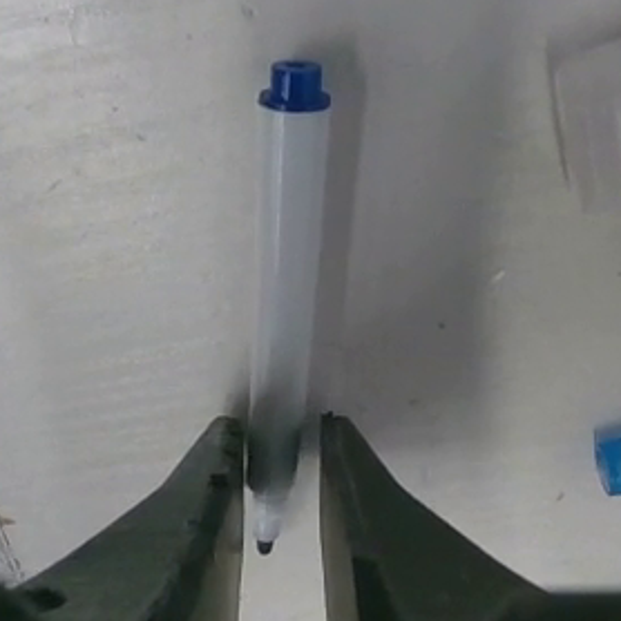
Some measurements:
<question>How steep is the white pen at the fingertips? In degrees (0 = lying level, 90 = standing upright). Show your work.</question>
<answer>Ends: upper 301,61; lower 270,553
Axis, lower to upper (right, down, forward): [0.07, -0.86, -0.51]
Up: [0.00, 0.49, -0.87]
Result: 2°</answer>
